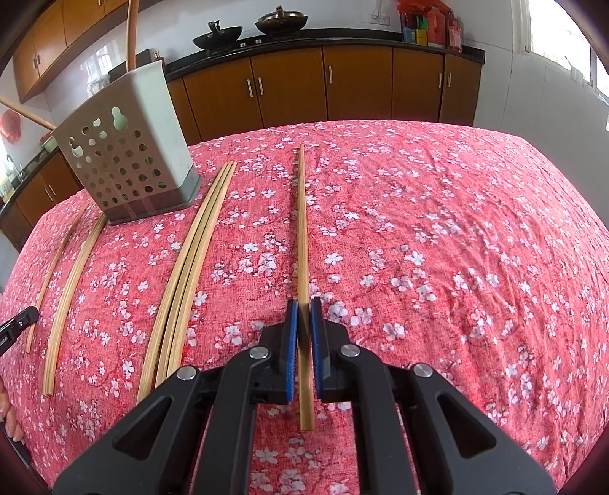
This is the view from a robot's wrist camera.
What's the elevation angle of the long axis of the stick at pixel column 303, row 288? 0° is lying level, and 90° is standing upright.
1 degree

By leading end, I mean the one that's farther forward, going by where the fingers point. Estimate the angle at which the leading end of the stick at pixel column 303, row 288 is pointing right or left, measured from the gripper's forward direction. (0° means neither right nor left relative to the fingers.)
Left by 1 degree

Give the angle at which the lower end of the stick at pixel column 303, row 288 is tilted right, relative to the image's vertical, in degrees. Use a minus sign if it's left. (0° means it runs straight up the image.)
1

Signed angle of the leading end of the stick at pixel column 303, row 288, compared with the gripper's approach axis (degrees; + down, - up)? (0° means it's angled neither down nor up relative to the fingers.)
-34

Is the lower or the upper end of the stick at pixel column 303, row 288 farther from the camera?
The upper end

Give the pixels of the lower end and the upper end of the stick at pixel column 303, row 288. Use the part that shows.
column 306, row 430 and column 300, row 144

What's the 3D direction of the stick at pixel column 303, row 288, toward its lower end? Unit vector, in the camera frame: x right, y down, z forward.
x=0.02, y=0.75, z=-0.66

